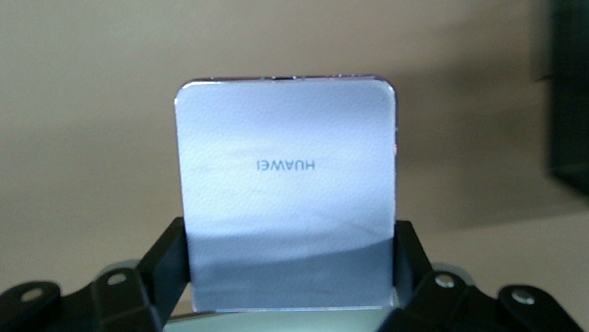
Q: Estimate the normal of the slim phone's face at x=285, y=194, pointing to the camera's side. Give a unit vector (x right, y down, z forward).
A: (-0.06, 0.30, -0.95)
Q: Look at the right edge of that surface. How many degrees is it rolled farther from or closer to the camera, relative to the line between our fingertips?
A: 0°
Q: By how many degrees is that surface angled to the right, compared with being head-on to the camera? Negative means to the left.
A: -5
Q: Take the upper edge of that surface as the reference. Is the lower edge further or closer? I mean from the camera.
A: further
